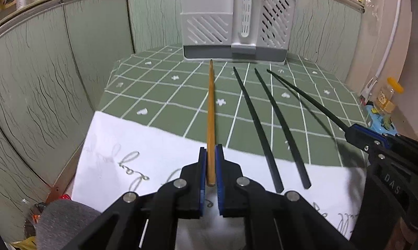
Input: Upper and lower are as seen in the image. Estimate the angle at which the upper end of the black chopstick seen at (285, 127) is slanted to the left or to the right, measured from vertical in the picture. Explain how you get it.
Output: Ends: upper (254, 68); lower (308, 188)
Result: 24° left
